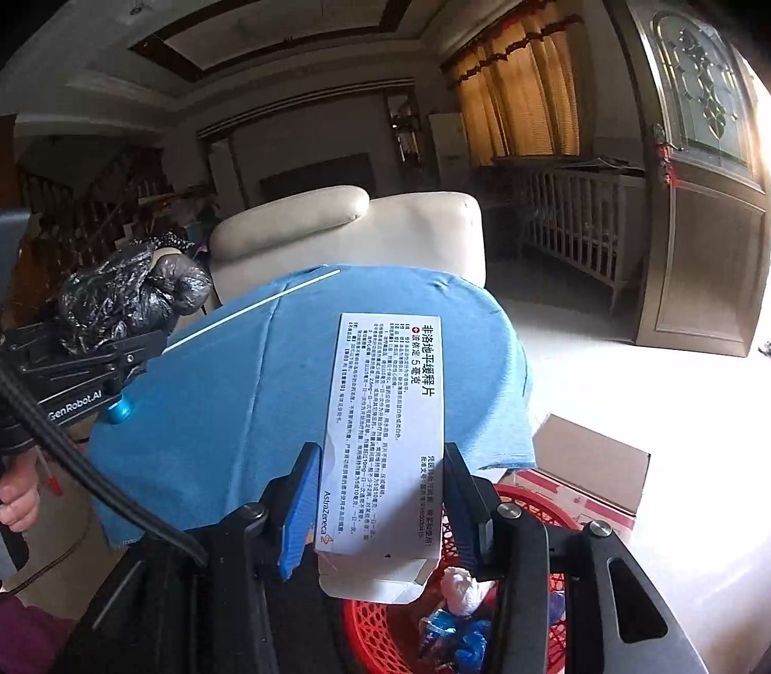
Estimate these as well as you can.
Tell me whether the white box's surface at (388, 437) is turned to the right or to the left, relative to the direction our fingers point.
To the left.
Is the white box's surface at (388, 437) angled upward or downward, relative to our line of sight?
Upward.
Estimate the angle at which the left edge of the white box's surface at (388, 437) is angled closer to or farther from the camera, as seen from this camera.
Farther from the camera by 4°.
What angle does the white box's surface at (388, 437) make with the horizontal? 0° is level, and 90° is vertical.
27°.
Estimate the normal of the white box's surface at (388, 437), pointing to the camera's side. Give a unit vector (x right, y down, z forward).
x=-0.08, y=-0.56, z=-0.83
